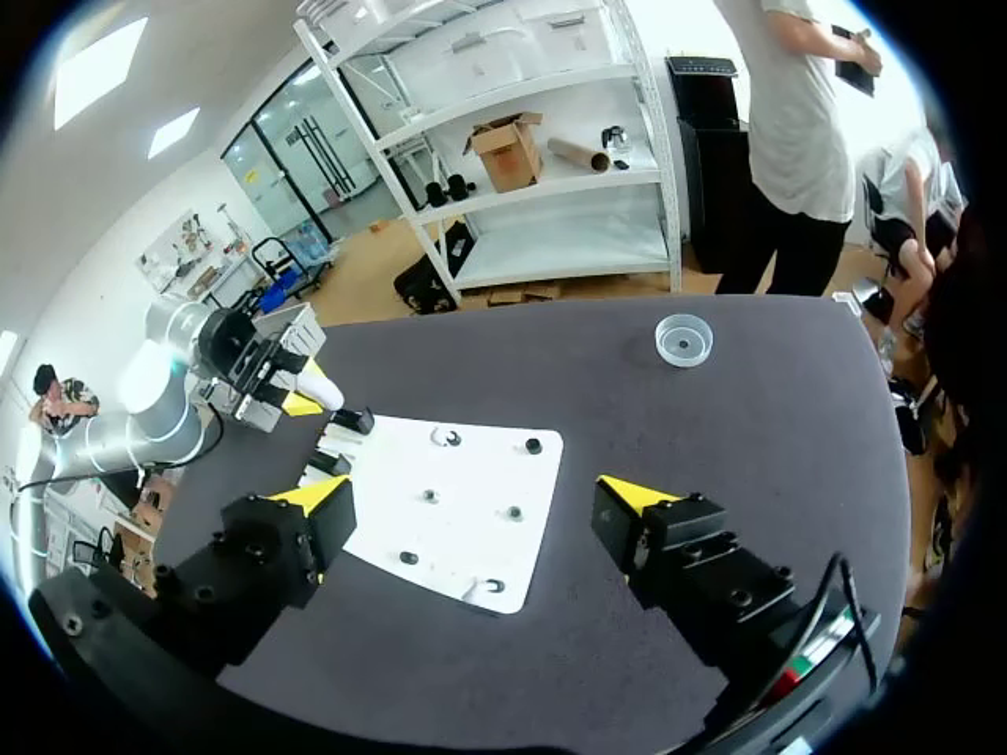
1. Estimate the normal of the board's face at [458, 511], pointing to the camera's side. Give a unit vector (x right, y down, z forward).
x=-0.31, y=-0.60, z=-0.74
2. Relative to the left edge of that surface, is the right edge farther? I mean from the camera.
No
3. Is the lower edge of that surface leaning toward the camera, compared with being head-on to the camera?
Yes
